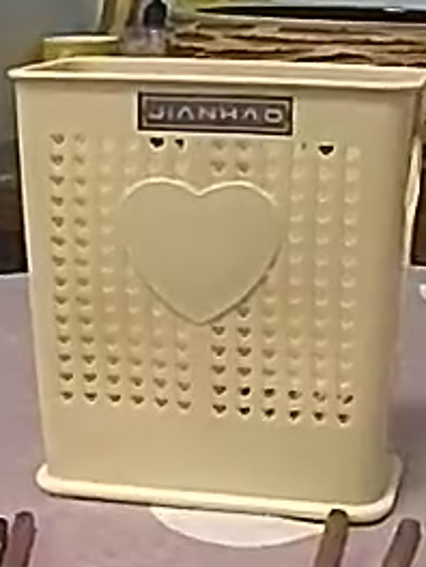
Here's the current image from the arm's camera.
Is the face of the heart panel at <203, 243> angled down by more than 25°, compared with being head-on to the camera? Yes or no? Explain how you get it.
Normal (right, down, forward): x=-0.22, y=0.28, z=-0.94
Result: No
